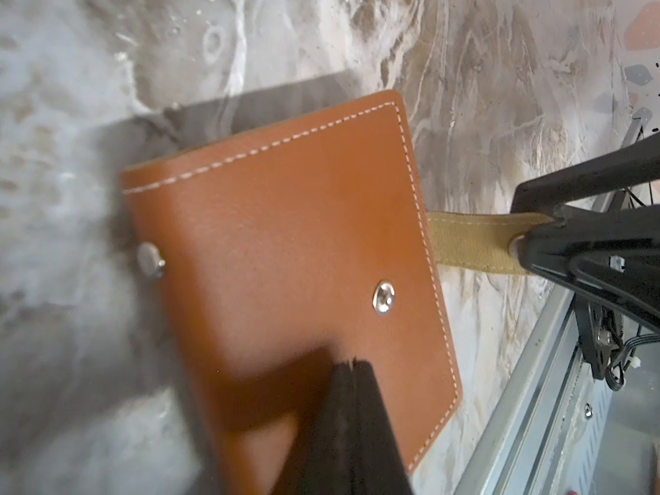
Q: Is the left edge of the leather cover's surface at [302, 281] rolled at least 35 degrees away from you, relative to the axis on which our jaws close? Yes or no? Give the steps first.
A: Normal (right, down, forward): (0.66, 0.10, -0.74)
Line between the fingertips: (1.00, 0.00, -0.06)
Result: No
